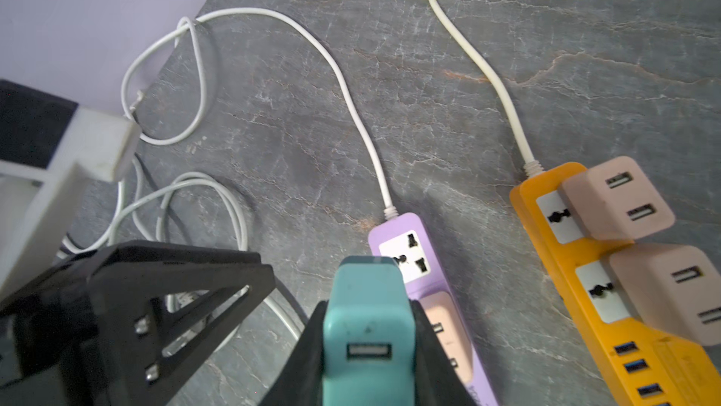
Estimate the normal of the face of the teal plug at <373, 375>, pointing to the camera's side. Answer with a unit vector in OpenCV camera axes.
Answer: [-0.01, 0.18, -0.98]
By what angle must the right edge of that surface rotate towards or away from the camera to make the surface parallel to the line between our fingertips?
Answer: 0°
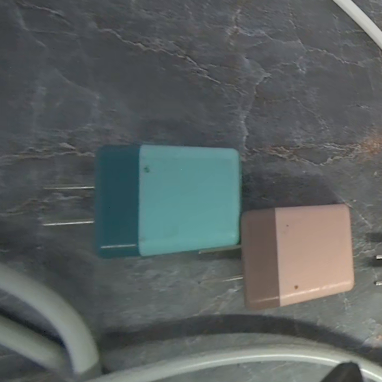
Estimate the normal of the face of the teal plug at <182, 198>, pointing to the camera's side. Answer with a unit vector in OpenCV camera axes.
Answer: [-0.09, -0.10, -0.99]
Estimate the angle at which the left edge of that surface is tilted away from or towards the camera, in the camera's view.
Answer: 6° away
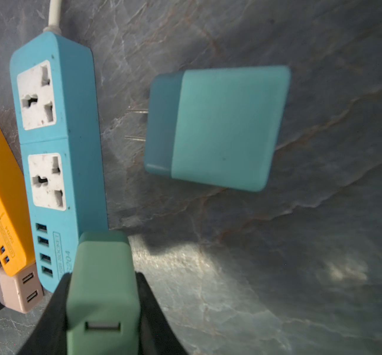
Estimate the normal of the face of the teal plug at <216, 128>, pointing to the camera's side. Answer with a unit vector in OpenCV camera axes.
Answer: [-0.16, 0.20, -0.97]
